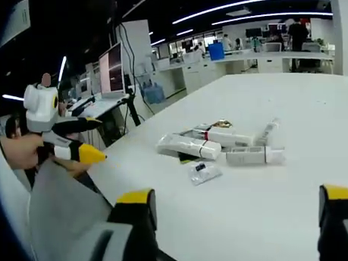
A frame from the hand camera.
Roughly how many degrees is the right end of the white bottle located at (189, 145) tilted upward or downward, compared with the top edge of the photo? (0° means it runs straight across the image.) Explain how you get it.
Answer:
Ends: right (220, 152); left (158, 138)
Result: downward by 13°
